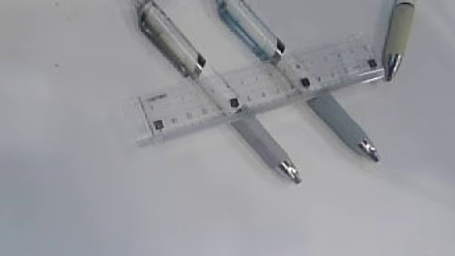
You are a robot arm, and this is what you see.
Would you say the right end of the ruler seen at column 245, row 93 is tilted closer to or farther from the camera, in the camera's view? Farther
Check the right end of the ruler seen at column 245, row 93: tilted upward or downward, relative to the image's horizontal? Up
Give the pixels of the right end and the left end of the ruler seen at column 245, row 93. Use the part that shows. column 381, row 55 and column 127, row 126
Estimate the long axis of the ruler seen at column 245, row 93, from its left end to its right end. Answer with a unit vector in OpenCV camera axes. [0.81, -0.21, 0.55]
